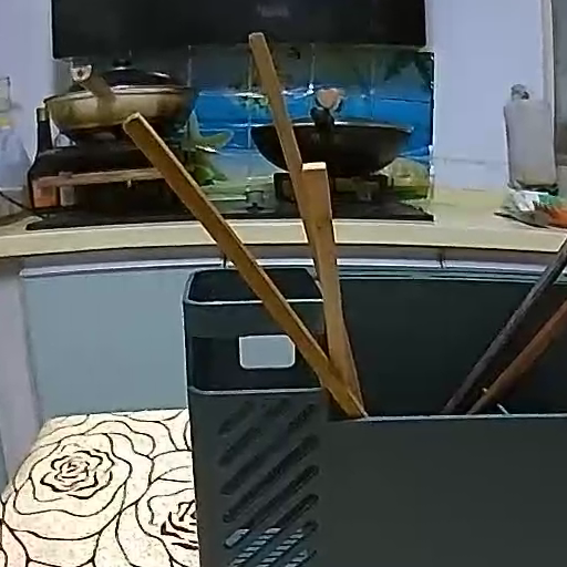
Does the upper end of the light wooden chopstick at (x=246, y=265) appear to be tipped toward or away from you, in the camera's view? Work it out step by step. Ends: upper (x=128, y=117); lower (x=359, y=418)
Axis, lower to upper (right, down, forward): x=-0.52, y=-0.72, z=-0.46
Result: toward
